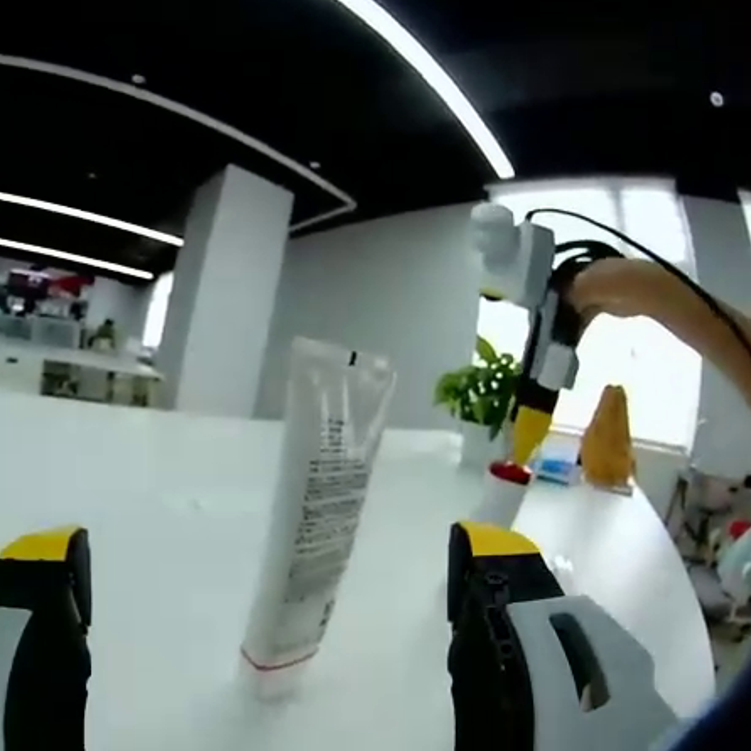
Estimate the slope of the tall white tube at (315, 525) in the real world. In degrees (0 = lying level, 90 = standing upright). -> 86 degrees.
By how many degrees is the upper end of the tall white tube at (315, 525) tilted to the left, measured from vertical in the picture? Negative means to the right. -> -14
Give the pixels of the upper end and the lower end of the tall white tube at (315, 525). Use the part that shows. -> (350, 344) and (263, 698)
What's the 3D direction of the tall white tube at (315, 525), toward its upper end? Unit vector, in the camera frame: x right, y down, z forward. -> x=0.16, y=-0.98, z=0.10
